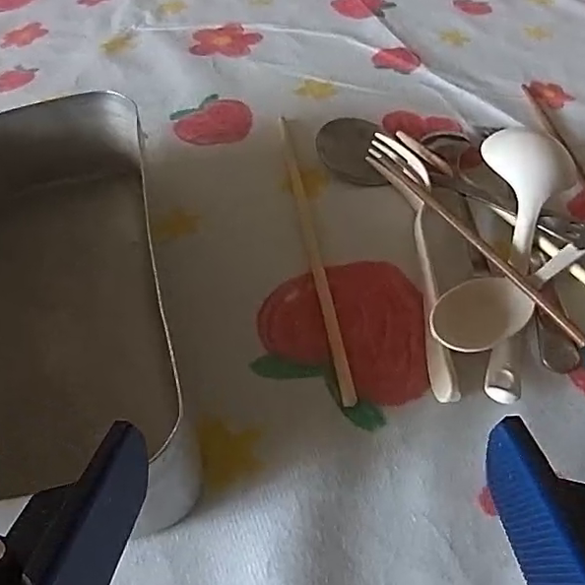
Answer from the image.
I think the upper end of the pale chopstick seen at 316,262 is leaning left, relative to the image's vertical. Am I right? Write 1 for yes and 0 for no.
1

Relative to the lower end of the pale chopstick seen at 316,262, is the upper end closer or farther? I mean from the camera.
farther

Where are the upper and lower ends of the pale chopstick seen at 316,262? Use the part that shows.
280,118 and 351,407

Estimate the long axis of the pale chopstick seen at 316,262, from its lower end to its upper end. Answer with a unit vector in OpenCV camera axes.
x=-0.16, y=-0.77, z=0.62

